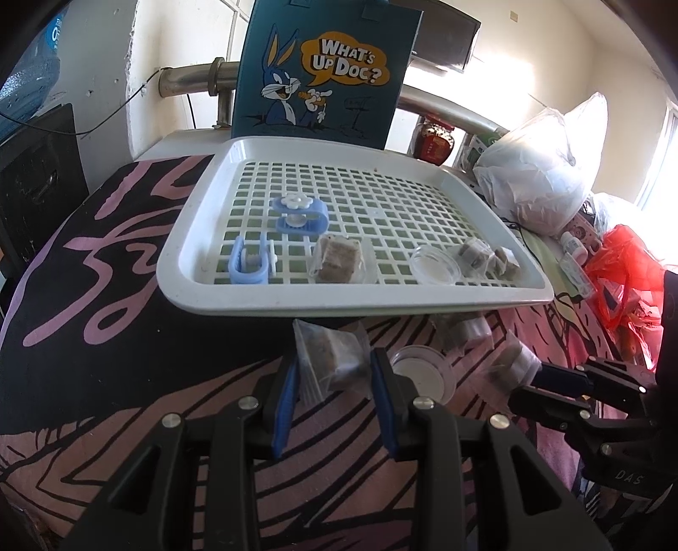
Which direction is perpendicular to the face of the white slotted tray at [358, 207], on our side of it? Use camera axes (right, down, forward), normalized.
x=0.21, y=-0.70, z=-0.69
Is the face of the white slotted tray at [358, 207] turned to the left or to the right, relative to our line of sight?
to the right
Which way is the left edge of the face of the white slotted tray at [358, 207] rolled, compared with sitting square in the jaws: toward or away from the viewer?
toward the viewer
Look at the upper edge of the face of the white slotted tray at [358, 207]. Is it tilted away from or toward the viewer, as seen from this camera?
away from the viewer
